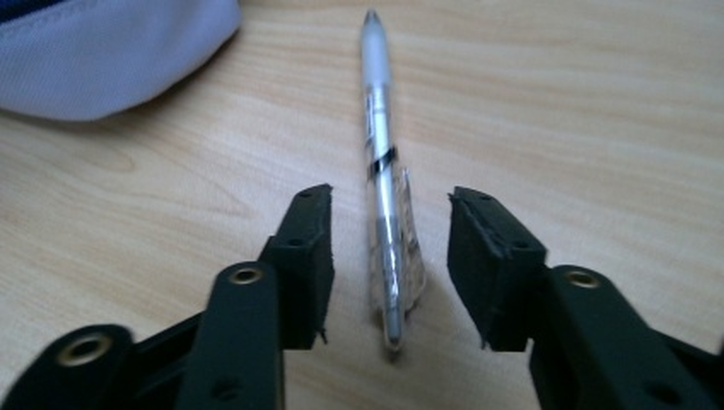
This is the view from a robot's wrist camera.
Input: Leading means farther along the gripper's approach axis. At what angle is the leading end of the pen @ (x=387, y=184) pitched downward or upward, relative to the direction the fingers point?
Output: upward by 44°
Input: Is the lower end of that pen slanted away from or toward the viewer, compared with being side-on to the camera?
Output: toward the viewer
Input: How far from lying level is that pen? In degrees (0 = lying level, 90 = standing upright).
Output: 2°
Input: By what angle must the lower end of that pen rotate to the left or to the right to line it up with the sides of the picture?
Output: turn it to the left by 6°
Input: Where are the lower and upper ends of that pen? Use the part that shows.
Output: (x=404, y=350) and (x=368, y=11)
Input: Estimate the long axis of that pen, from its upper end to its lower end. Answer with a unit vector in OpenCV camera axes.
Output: x=0.06, y=0.88, z=-0.46
